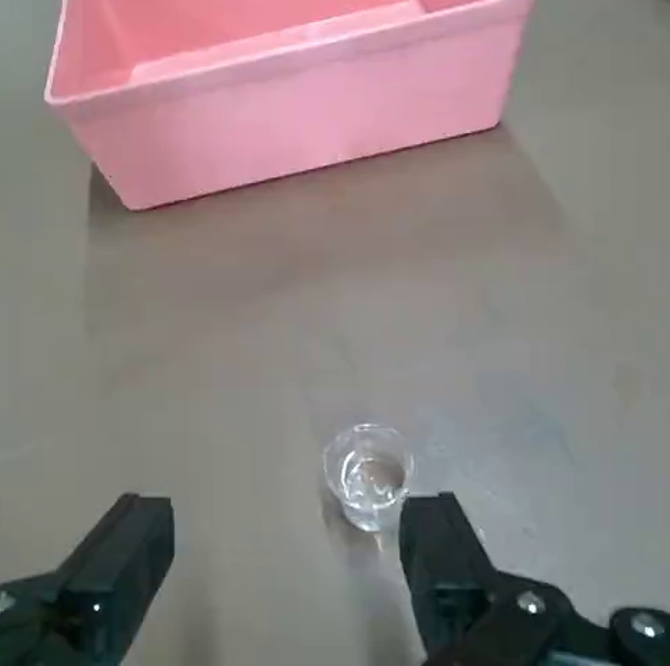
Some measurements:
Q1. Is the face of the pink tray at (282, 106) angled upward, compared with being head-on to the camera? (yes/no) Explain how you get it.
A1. Normal (right, down, forward): [0.21, 0.85, -0.49]
Result: no

